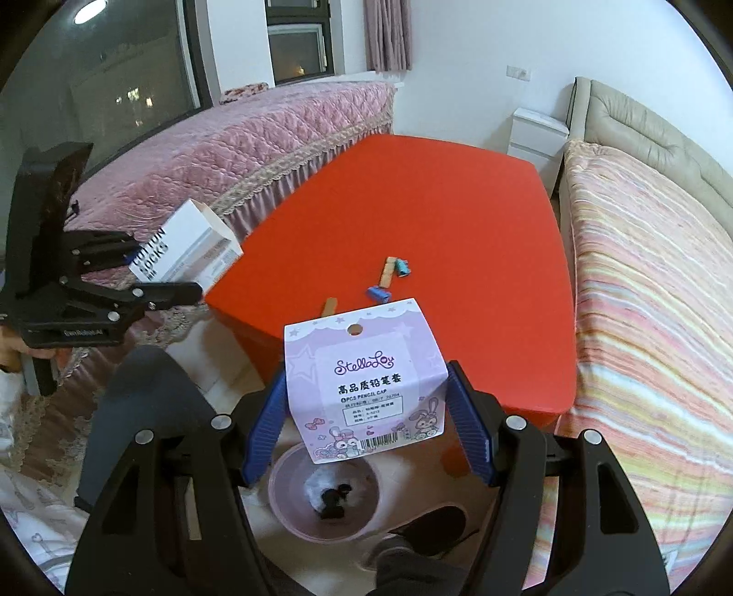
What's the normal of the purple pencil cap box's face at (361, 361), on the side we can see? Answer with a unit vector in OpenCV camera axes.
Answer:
x=-0.07, y=-0.69, z=-0.72
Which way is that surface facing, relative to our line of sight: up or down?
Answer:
Up.
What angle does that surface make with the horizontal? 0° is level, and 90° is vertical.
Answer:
4 deg.
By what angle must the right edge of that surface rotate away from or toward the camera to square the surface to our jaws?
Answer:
Turn it away from the camera by 4 deg.
